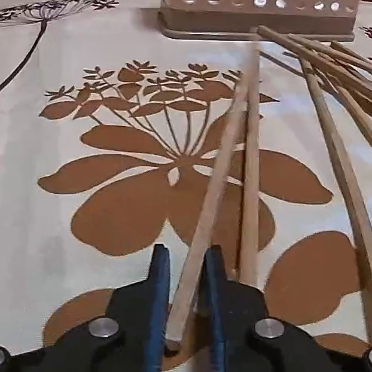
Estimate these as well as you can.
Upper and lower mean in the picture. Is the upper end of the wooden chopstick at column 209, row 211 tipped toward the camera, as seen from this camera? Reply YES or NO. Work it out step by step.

Ends: upper column 247, row 71; lower column 168, row 350
Axis, lower to upper (right, down, forward): [0.24, -0.66, 0.71]
Result: NO

